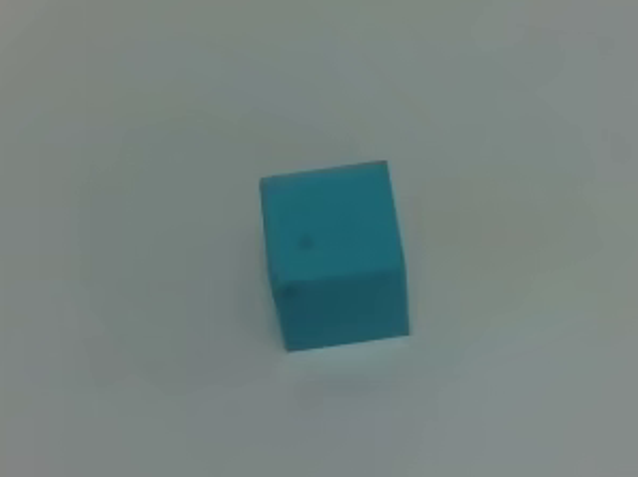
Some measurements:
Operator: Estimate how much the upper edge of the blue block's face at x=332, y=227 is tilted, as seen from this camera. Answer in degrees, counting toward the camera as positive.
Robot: -33
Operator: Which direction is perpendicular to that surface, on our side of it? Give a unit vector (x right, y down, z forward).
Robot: x=-0.07, y=-0.54, z=-0.84
